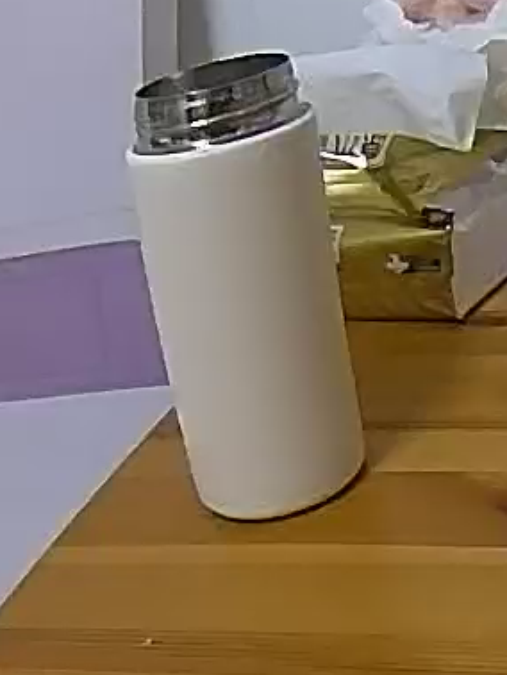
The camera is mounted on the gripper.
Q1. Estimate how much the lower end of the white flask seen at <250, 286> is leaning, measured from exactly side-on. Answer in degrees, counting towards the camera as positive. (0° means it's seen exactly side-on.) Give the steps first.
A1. Ends: lower <292, 512>; upper <220, 60>
Axis, upper to lower (right, down, forward): [0.20, 0.91, 0.36]
Result: -19

